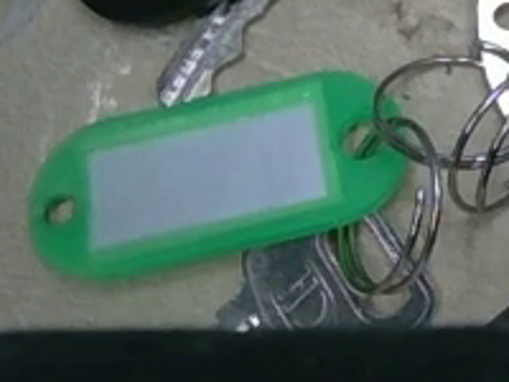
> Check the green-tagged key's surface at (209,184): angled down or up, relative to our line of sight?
up
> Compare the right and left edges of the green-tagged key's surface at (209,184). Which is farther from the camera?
left
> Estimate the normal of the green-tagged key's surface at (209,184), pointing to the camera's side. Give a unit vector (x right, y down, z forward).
(-0.21, -0.17, -0.96)
